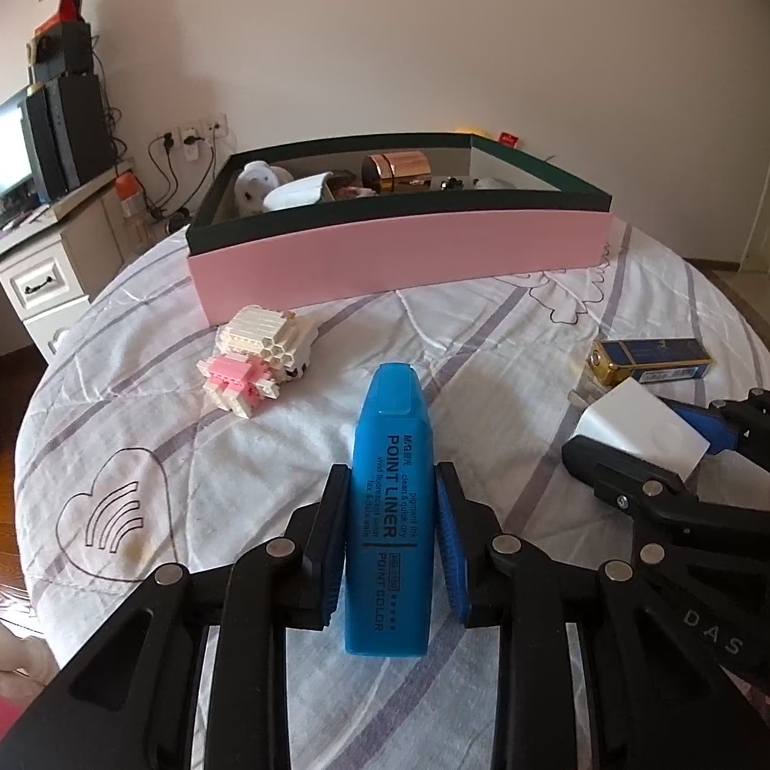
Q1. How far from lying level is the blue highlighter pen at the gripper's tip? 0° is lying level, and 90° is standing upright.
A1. 7°

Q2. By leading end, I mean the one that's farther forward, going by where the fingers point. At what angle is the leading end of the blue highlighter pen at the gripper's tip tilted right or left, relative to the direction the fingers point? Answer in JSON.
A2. {"direction": "right", "degrees": 3}

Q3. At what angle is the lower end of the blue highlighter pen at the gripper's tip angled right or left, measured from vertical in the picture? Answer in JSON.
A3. {"direction": "left", "degrees": 2}

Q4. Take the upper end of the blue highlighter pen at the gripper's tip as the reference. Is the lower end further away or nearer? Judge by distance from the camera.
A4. nearer

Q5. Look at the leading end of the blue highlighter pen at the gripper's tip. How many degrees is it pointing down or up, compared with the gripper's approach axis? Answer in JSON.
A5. {"direction": "up", "degrees": 36}

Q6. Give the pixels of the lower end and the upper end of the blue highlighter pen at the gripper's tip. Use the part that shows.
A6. (385, 658) and (395, 362)

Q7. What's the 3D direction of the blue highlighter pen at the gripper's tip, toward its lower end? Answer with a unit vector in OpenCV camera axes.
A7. x=-0.04, y=0.79, z=-0.61

